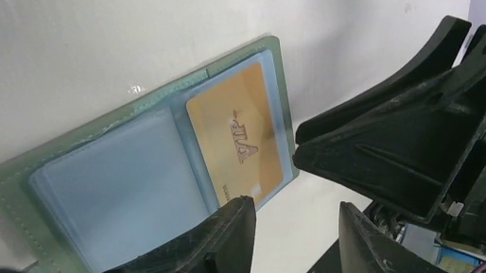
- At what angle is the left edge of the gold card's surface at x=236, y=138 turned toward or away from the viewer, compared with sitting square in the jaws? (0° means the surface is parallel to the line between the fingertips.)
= 54° toward the viewer
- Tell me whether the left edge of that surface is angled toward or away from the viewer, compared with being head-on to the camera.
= Toward the viewer
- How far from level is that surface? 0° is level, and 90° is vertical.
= 1°
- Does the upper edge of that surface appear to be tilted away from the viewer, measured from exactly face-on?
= Nope
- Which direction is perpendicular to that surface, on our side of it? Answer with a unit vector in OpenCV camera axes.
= (0.72, 0.21, -0.67)
